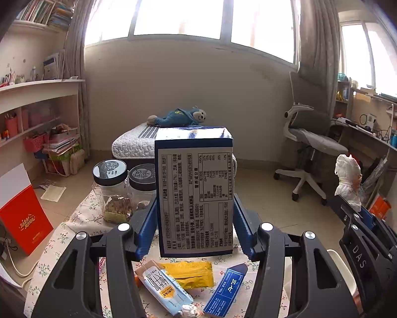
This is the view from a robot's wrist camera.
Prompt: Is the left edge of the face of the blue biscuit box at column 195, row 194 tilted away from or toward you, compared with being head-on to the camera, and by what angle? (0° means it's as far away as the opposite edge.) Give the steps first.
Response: Normal (right, down, forward): x=0.06, y=-0.08, z=-0.99
Result: 2° toward

